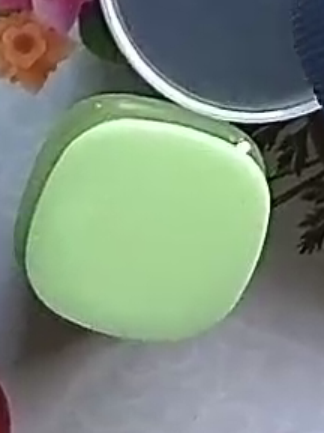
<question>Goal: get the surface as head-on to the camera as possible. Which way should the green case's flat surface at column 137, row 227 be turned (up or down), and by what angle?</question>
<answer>turn it up by 10 degrees</answer>
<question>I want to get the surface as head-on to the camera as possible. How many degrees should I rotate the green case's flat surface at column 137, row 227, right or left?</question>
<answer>turn it left by 3 degrees</answer>
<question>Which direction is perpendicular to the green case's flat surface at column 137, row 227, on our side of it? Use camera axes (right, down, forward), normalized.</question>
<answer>[0.08, 0.17, -0.98]</answer>
